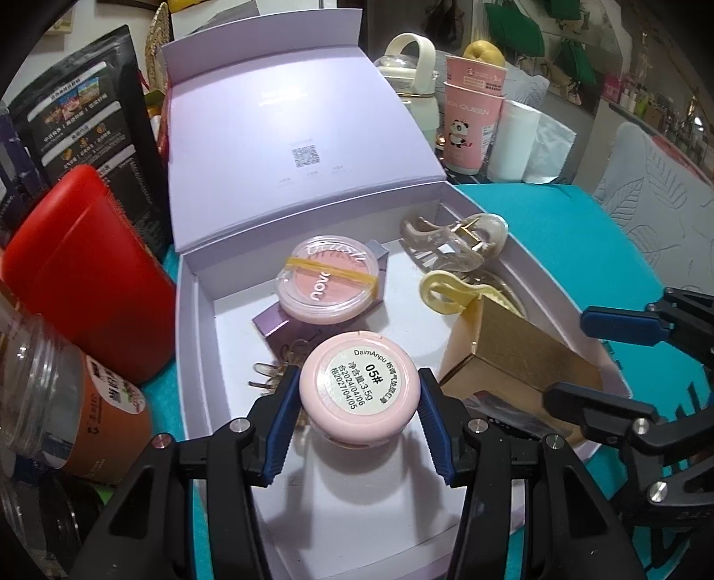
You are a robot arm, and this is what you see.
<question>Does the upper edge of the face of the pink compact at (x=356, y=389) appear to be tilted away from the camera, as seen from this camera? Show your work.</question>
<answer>Normal (right, down, forward): x=0.07, y=-0.68, z=-0.73
Result: Yes.</answer>
